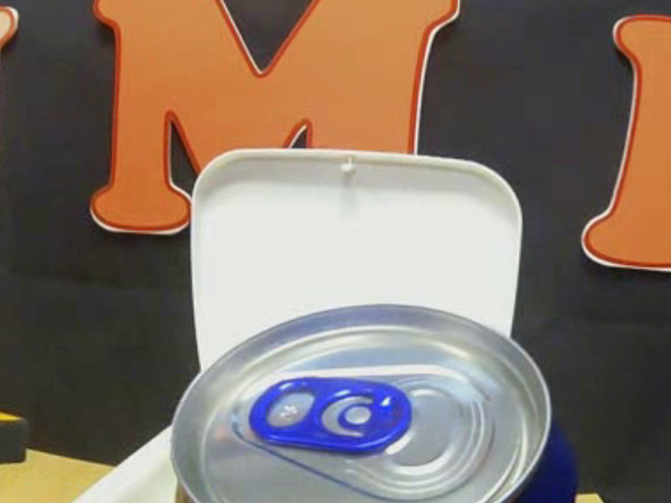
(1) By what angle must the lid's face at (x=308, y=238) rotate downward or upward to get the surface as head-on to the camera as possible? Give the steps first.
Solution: Normal (right, down, forward): (-0.24, 0.14, -0.96)
Result: Turn it up by 7 degrees.
